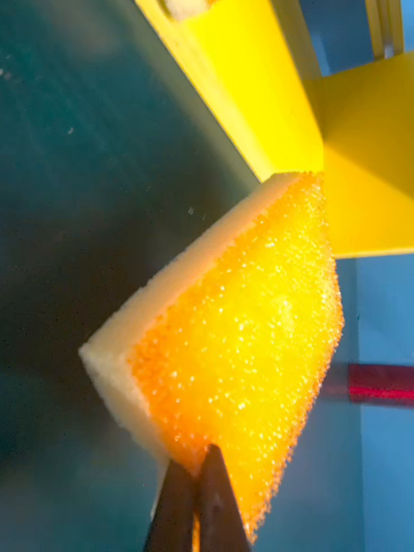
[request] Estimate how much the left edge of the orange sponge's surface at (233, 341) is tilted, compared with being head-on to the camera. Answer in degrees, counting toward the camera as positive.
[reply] 53
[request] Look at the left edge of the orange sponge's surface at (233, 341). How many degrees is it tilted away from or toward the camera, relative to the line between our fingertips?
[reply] toward by 47°
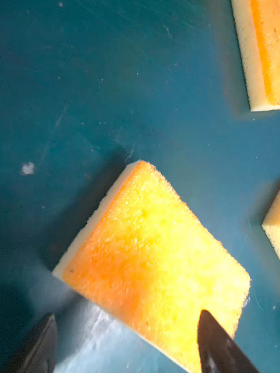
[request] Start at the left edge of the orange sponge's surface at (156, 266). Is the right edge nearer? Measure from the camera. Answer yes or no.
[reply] no
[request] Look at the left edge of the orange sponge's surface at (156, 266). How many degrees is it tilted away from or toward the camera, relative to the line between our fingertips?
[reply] toward by 28°
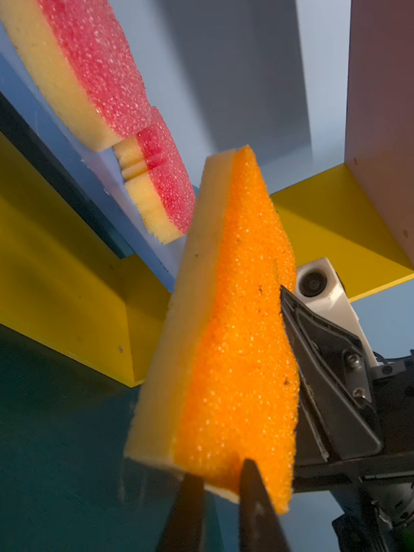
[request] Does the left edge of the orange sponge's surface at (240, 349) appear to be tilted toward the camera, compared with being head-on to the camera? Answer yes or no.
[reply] yes
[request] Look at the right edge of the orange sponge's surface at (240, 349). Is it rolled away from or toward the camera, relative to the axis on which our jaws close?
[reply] away
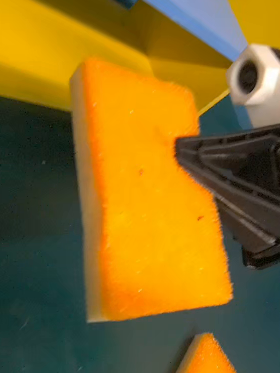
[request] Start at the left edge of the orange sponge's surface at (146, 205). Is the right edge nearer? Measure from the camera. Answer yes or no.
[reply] no
